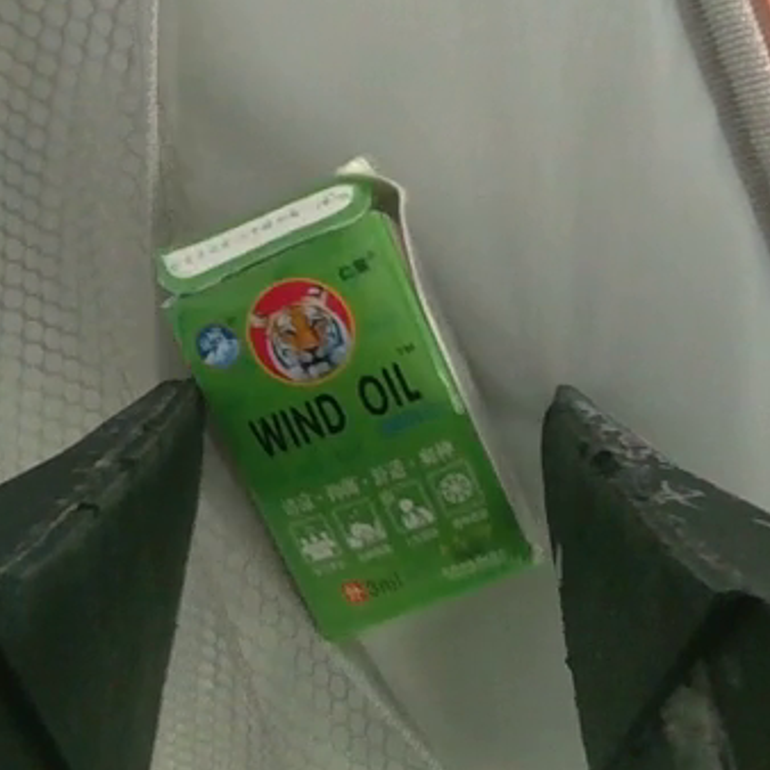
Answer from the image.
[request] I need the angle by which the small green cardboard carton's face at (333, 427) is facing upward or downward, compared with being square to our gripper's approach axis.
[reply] Up by 34°
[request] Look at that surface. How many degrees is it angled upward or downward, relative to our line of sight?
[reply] Down by 24°
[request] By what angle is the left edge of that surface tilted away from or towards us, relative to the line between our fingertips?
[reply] Away by 5°
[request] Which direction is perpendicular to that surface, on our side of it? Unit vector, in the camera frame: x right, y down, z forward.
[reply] x=-0.07, y=0.37, z=-0.93
